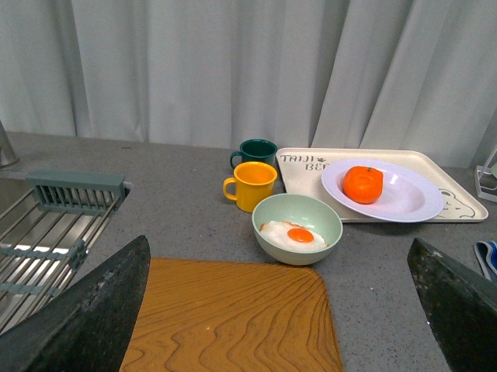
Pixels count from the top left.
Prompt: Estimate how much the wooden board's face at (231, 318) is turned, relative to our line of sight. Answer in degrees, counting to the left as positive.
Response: -1

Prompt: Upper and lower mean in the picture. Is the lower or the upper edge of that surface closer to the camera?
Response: Lower

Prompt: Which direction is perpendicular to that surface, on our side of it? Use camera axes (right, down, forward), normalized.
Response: x=0.06, y=-0.83, z=-0.55

